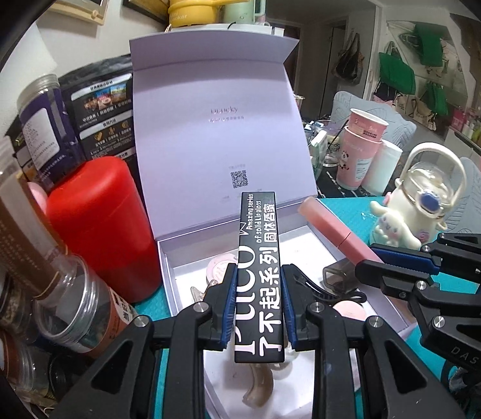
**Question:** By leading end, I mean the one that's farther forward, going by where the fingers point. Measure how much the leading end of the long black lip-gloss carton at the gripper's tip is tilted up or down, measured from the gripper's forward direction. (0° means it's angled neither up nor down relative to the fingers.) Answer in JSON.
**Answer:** {"direction": "up", "degrees": 36}

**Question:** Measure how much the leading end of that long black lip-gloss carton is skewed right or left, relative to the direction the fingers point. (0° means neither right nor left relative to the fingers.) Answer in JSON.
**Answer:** {"direction": "right", "degrees": 1}

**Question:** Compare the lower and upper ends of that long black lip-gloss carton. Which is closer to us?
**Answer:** lower

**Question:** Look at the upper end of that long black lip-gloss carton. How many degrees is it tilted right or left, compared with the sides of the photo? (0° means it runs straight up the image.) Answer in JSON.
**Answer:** {"direction": "none", "degrees": 0}

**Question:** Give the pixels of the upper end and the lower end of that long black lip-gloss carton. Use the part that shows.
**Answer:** (259, 191) and (258, 363)

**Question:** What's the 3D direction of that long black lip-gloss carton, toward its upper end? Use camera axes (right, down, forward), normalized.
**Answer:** (0.06, -0.75, 0.66)

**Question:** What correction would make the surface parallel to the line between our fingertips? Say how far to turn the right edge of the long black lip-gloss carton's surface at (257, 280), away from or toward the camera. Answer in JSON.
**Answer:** {"turn": "away", "degrees": 2}

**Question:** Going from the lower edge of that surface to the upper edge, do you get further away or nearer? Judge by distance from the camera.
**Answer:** further away

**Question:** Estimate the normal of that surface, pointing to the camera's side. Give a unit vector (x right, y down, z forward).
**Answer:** (-0.08, -0.66, -0.75)

